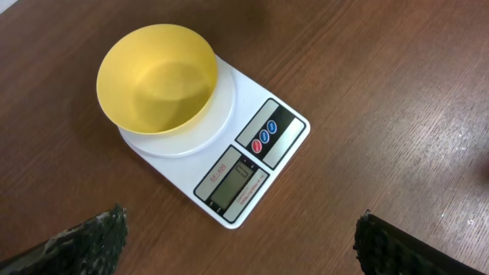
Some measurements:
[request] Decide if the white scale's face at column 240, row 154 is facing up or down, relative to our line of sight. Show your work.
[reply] Normal (right, down, forward): [0.04, -0.23, -0.97]
Result: up
